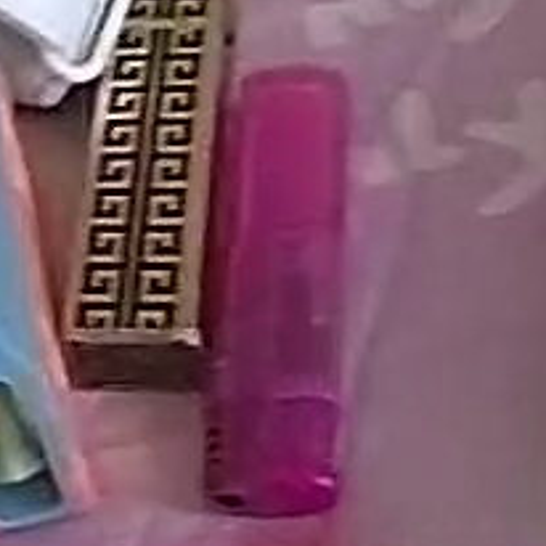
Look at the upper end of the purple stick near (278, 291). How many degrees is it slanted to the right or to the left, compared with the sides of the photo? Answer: 2° to the right
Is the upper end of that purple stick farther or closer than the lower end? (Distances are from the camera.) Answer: Farther
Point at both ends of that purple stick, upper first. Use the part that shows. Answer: (285, 63) and (272, 519)
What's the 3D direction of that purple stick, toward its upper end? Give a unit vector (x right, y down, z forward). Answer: [0.03, -0.80, 0.61]
